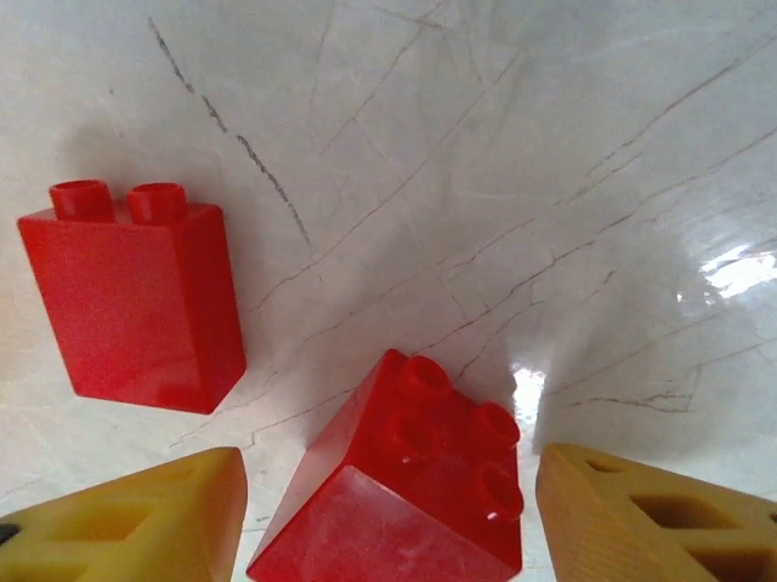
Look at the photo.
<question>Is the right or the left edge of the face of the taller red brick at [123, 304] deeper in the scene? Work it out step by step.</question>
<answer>Normal (right, down, forward): [-0.19, 0.41, -0.89]
Result: Left</answer>
